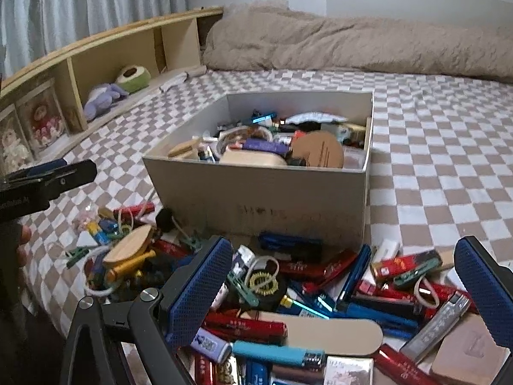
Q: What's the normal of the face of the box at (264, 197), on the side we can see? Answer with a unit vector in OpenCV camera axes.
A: x=-0.38, y=0.61, z=-0.70
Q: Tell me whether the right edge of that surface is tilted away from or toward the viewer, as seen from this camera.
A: toward
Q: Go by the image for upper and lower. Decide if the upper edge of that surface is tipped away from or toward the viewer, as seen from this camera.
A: toward
